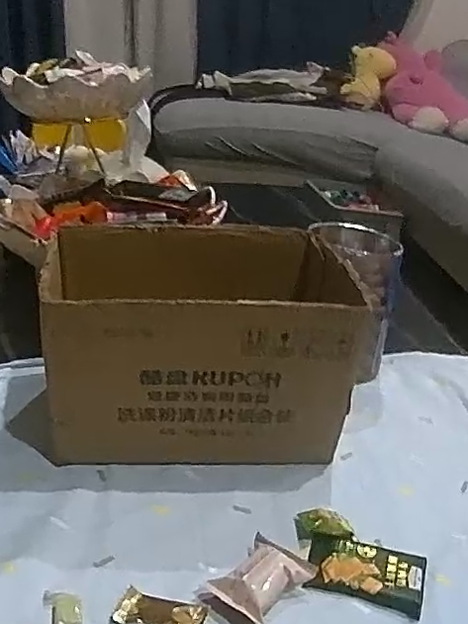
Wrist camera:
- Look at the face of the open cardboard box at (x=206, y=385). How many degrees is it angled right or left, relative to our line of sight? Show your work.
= Normal (right, down, forward): (0.14, 0.49, -0.86)
Result: 7 degrees right
